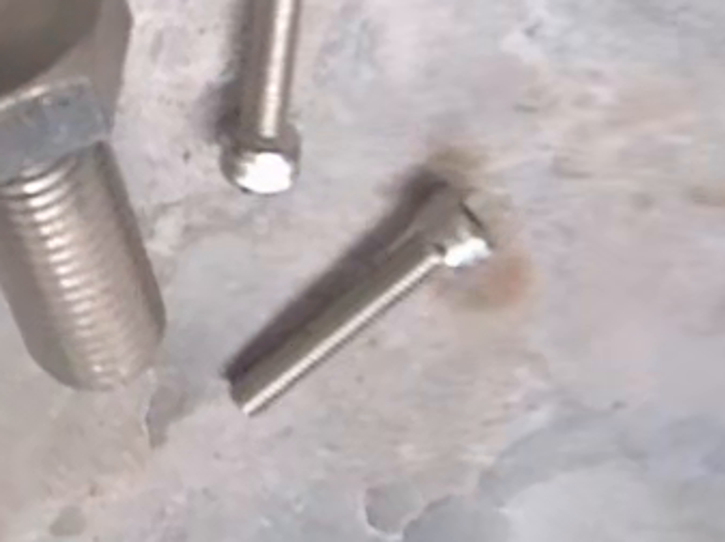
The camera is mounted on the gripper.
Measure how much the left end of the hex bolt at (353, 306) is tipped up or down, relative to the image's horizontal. 38 deg down
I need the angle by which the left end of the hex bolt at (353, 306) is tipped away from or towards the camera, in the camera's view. 13 deg away from the camera
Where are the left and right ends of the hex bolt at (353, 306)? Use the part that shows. (234, 400) and (475, 209)
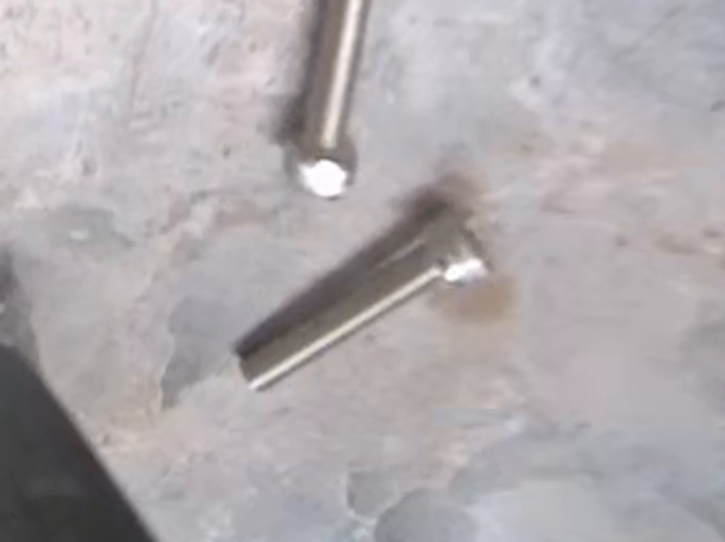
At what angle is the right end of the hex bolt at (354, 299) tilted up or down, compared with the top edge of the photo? 32 deg up
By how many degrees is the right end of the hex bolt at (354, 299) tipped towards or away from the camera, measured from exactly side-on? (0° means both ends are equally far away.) 9 deg towards the camera
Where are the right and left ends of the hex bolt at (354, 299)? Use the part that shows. (470, 226) and (240, 372)
